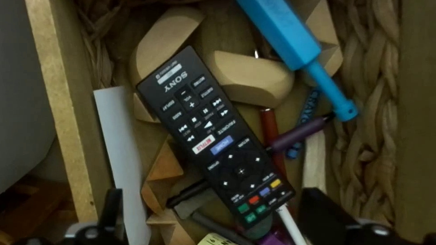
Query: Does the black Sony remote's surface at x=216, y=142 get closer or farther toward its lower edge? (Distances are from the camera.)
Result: farther
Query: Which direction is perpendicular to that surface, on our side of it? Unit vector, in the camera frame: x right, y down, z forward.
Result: (0.15, 0.15, -0.98)
